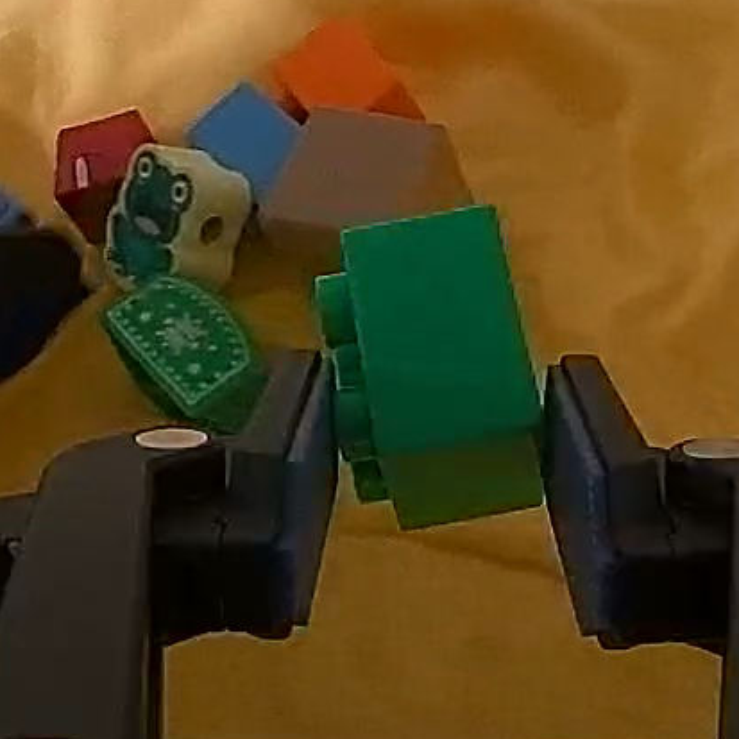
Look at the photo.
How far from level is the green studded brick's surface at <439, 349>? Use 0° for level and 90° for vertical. 17°.
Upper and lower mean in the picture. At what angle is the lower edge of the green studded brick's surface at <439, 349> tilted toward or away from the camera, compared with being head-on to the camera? Toward the camera by 18°.
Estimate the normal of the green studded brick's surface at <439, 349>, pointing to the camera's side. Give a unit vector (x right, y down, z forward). [-0.13, -0.29, -0.95]
